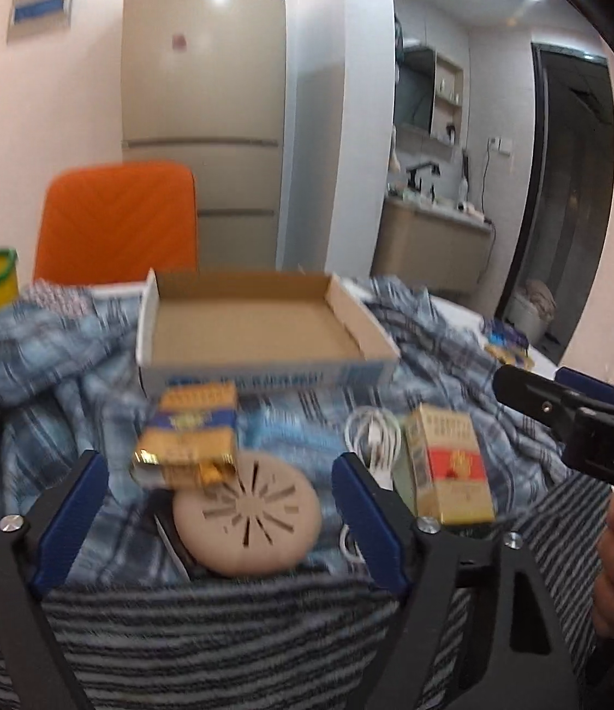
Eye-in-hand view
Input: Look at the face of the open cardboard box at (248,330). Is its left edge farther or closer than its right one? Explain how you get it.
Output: Normal (right, down, forward): [0.21, -0.79, -0.58]
Result: closer
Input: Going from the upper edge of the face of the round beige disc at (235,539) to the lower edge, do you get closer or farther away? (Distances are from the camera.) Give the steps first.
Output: Normal (right, down, forward): [0.26, -0.81, -0.52]
Result: closer
